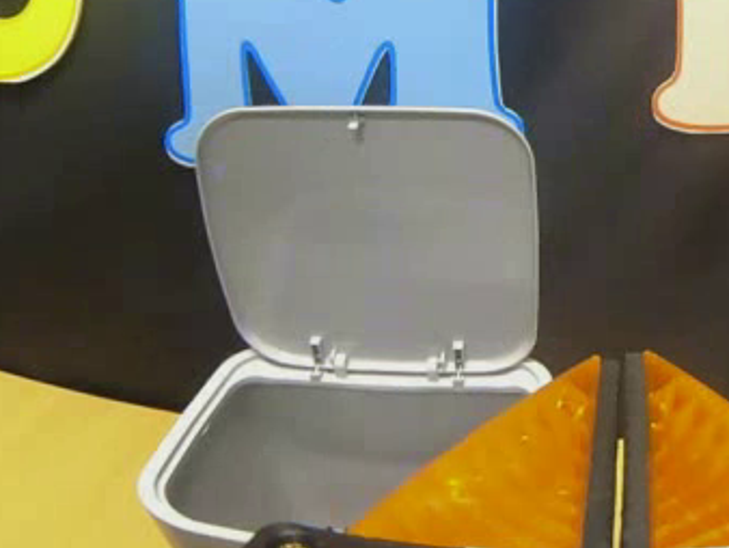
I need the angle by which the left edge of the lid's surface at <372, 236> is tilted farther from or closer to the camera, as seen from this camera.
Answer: farther from the camera by 10°
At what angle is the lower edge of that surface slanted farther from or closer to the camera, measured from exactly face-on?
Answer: farther from the camera by 26°
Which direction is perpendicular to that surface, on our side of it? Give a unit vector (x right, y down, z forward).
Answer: (-0.16, 0.49, -0.85)
